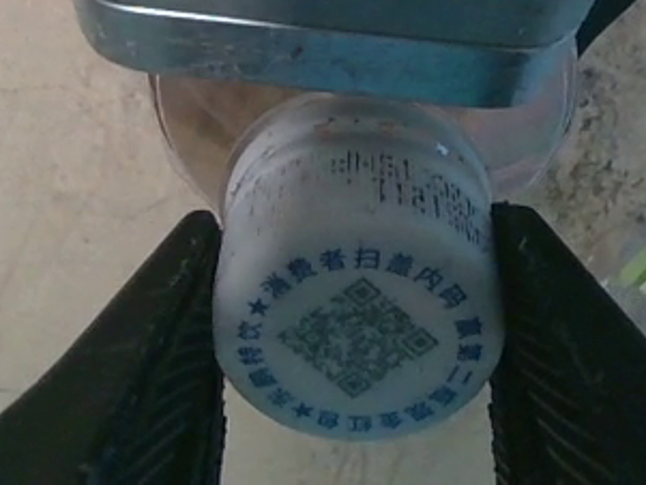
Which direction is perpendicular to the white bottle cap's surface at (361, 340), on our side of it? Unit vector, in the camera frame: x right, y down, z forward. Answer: (0.02, 0.63, -0.78)
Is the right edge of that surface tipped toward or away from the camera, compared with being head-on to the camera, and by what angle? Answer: 5 degrees away.
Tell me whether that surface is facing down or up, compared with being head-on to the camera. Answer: Down.
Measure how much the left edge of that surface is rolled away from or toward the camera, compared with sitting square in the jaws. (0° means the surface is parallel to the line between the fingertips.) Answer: 4 degrees toward.
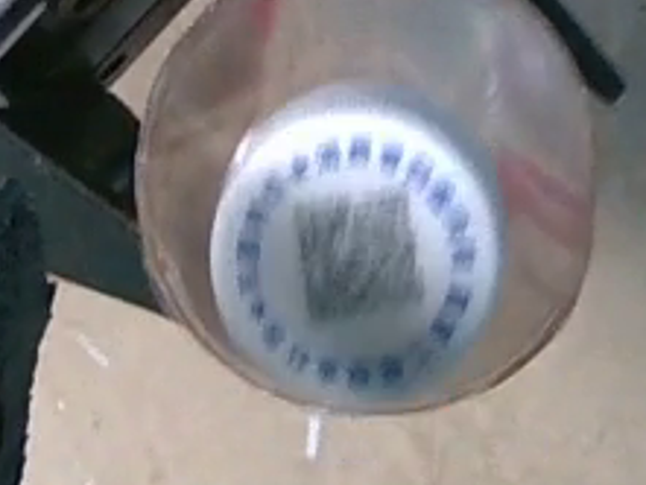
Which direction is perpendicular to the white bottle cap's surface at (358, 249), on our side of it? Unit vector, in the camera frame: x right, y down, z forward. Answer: (-0.06, 0.26, -0.96)
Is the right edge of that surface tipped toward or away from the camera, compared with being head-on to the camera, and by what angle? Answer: 2 degrees toward.
